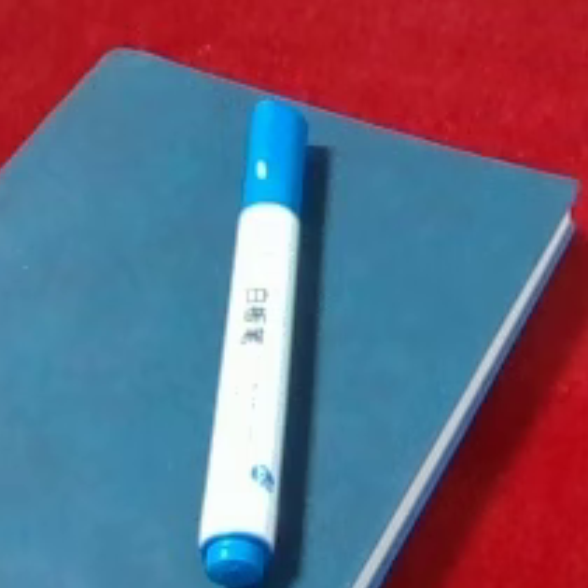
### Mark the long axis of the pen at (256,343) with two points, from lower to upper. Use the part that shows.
(228,587) and (283,102)

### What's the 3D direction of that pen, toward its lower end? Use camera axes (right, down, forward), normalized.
(-0.07, 0.76, -0.65)

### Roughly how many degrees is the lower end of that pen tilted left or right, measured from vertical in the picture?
6 deg left

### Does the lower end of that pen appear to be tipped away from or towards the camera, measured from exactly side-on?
towards the camera

